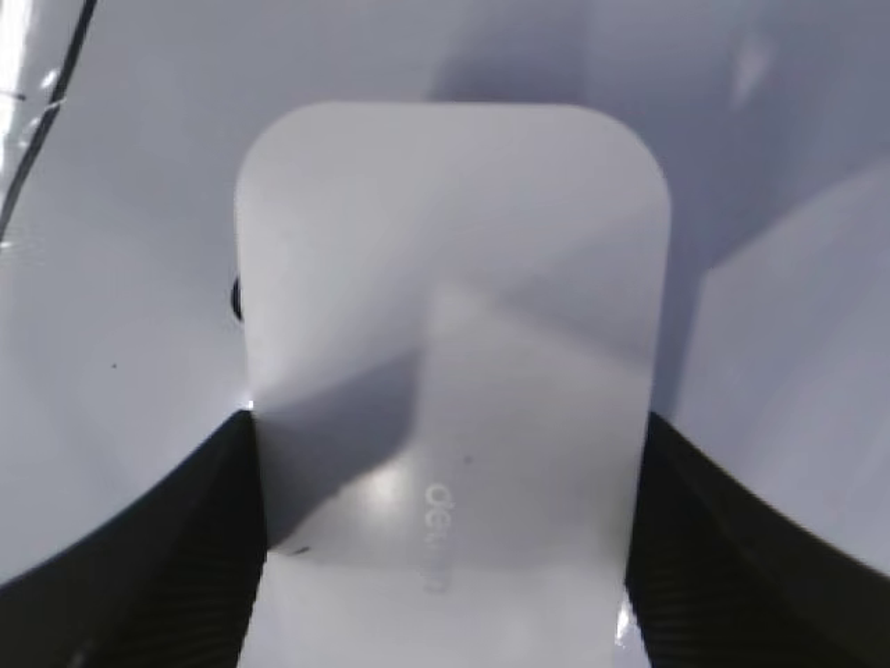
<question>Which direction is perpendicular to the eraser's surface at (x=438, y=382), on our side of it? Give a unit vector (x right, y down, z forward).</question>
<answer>[-0.06, 0.35, -0.93]</answer>
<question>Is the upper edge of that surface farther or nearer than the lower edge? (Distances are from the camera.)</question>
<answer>nearer</answer>
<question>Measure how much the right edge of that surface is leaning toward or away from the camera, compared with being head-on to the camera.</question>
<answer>4 degrees toward the camera</answer>
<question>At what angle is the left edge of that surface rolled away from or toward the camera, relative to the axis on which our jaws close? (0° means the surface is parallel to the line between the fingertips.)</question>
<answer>5 degrees away from the camera</answer>
